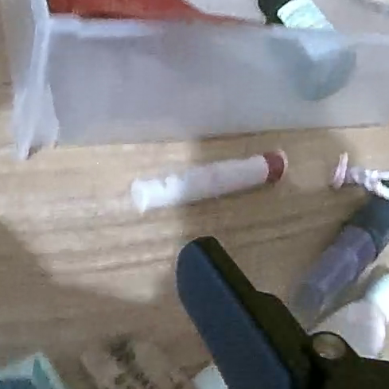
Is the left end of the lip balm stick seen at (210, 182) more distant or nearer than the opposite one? nearer
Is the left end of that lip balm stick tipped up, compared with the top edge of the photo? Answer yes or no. no
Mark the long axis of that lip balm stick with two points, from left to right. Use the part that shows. (132, 199) and (287, 163)
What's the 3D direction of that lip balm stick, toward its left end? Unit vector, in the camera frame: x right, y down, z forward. [-0.84, 0.18, -0.51]
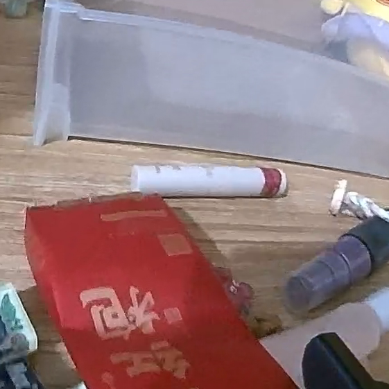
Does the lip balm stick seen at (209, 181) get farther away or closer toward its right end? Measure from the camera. farther away
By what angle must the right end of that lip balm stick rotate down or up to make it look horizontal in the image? turn it up by 1 degree
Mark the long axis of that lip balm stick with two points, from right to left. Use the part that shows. (286, 183) and (131, 180)
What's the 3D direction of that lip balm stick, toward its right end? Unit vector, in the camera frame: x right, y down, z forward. [0.92, 0.01, 0.40]
